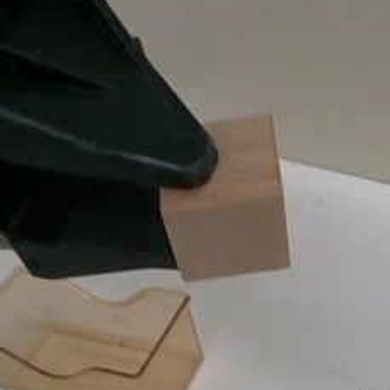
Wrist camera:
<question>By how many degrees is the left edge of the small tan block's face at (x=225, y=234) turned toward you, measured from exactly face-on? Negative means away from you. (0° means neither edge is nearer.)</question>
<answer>3</answer>
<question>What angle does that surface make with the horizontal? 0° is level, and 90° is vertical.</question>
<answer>86 deg</answer>
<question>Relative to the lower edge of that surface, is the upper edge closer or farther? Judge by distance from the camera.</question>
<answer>Closer</answer>
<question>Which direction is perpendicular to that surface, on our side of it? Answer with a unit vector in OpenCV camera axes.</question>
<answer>(0.01, 0.61, -0.79)</answer>
